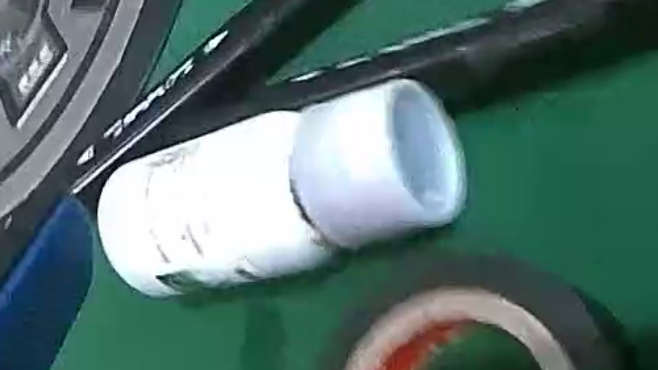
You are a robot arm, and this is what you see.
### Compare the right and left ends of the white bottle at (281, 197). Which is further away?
the left end

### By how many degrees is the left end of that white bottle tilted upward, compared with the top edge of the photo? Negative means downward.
-18

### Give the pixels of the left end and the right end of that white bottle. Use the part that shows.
(103, 250) and (456, 137)

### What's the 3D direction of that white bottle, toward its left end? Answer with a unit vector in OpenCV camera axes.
(-0.84, 0.28, 0.47)

